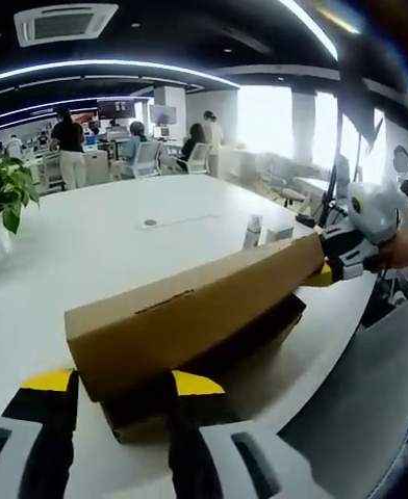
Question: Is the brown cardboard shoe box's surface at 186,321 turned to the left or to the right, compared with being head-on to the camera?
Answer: To the right

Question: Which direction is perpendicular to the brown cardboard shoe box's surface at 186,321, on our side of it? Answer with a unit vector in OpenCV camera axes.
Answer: (0.61, -0.16, -0.78)

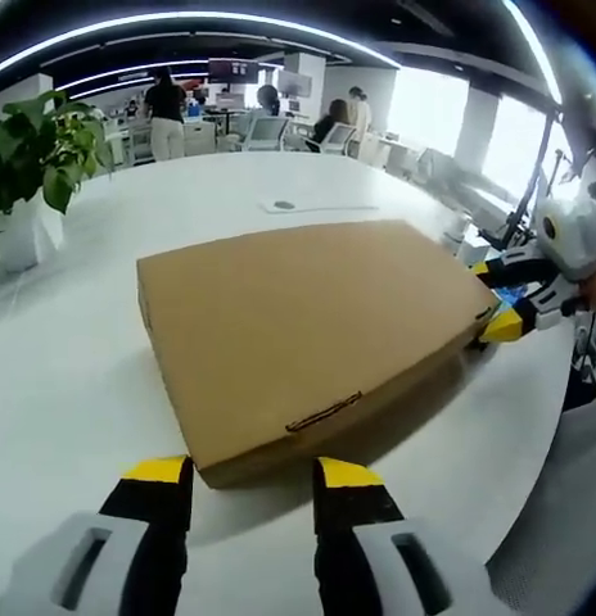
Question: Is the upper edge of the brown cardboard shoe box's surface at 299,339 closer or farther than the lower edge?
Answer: Farther

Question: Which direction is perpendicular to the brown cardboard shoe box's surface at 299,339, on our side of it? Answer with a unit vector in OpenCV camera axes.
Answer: (0.18, -0.71, -0.68)

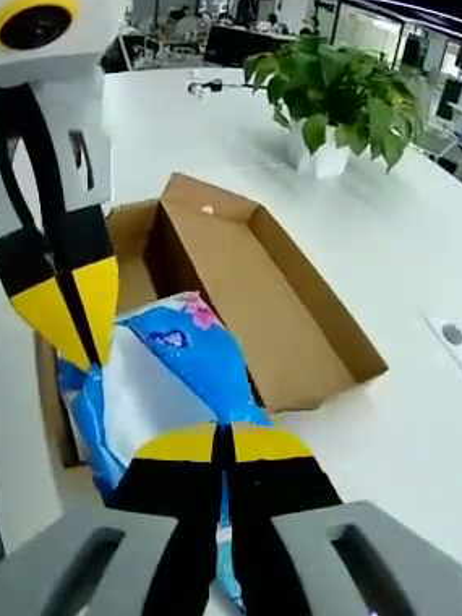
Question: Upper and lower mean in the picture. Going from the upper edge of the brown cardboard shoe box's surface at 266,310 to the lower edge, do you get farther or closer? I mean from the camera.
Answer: Closer

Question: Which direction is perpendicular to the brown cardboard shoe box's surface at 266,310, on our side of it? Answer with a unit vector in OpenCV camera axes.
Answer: (0.54, -0.67, -0.50)

